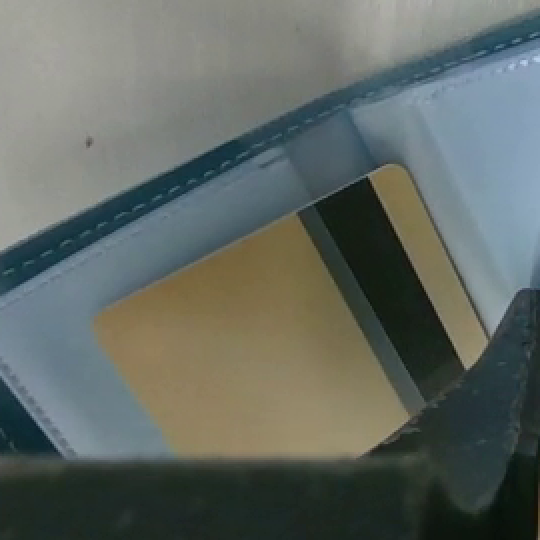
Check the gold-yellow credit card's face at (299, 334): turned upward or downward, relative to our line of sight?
Down.
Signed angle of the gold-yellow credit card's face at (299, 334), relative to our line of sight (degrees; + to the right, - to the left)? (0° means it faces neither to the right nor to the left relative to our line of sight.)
0
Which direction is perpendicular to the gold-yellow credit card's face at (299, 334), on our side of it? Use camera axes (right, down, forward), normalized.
(-0.03, 0.30, -0.95)
